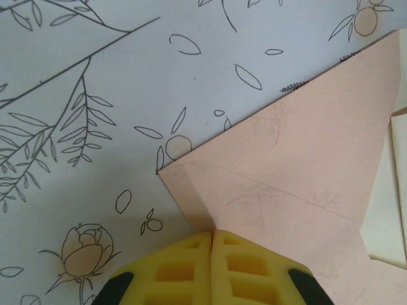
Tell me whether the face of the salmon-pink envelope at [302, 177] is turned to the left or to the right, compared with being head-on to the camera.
Right.
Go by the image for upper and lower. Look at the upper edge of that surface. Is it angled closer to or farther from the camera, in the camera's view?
Closer.
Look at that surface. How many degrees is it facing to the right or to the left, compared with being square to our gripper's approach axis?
17 deg right.
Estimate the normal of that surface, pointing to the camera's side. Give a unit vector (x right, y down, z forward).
(0.26, 0.16, -0.95)
